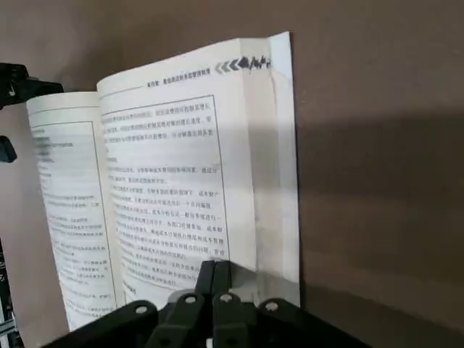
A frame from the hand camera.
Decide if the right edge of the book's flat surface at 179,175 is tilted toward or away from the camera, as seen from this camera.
Toward the camera

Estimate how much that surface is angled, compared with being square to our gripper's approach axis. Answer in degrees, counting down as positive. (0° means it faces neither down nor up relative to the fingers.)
5

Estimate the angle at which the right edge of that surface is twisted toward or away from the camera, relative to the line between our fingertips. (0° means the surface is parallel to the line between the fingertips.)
Toward the camera by 34°

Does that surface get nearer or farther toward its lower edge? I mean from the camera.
Farther

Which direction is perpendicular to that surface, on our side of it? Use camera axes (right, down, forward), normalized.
x=-0.57, y=0.17, z=-0.81

